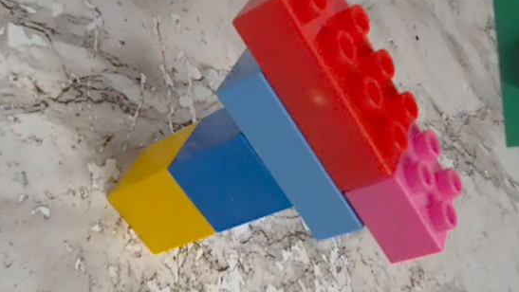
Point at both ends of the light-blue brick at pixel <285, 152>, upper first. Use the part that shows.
<226, 66> and <344, 240>

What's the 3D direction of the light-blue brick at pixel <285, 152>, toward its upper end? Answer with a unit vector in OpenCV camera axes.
[-0.55, -0.75, -0.36]

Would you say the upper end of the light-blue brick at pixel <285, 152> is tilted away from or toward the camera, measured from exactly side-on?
Toward

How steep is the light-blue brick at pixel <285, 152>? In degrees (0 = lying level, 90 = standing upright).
2 deg

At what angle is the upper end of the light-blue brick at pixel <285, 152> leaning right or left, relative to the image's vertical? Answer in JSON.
{"direction": "left", "degrees": 34}

